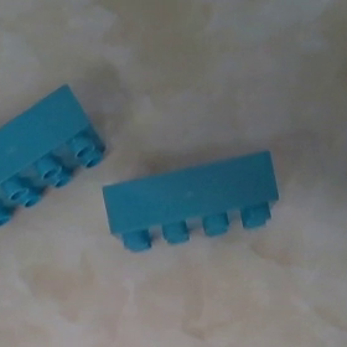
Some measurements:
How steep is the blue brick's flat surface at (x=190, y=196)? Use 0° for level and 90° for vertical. 1 degree.
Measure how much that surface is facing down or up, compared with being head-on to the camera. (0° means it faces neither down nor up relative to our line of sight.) Up by 13 degrees.
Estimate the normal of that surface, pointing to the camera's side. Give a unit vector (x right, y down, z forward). (-0.06, -0.26, -0.96)
